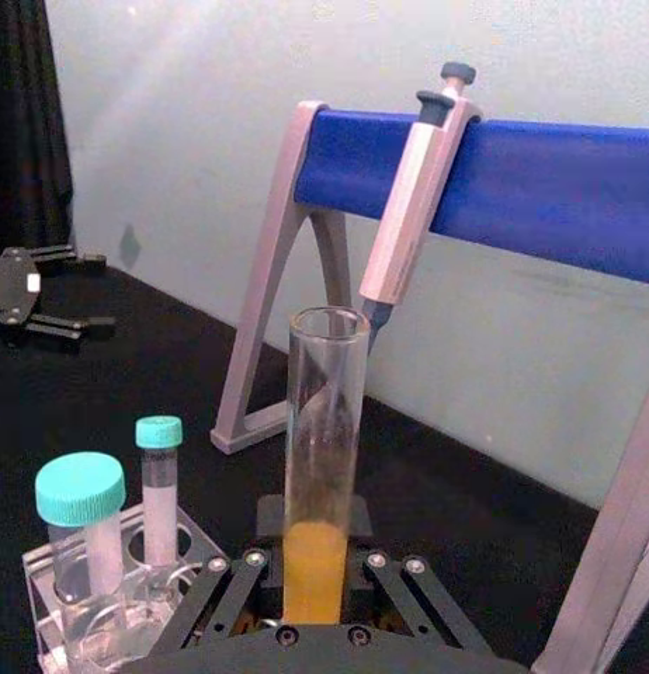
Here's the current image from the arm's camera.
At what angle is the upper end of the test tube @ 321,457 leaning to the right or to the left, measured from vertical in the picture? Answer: 4 degrees right.
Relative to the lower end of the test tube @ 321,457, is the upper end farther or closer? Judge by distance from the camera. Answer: Closer.
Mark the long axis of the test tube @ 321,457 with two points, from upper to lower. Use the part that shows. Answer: 331,307 and 310,624
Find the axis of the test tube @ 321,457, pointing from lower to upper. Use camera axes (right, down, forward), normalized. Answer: (0.05, -0.91, -0.41)
